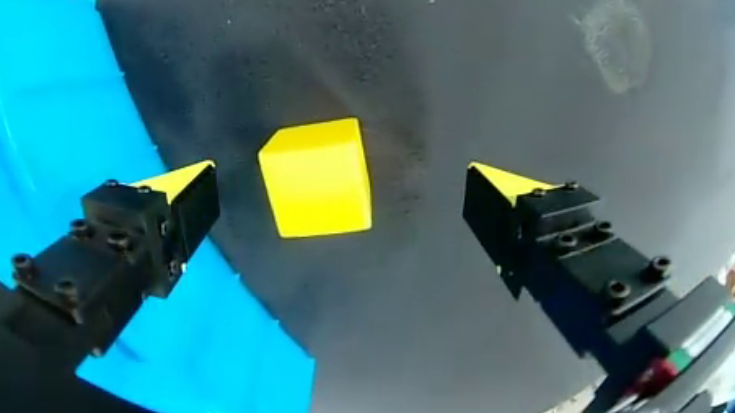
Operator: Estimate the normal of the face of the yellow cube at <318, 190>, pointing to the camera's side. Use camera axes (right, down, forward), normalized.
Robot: (0.03, 0.48, -0.88)
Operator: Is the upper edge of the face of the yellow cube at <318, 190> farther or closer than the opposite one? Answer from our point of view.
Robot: closer
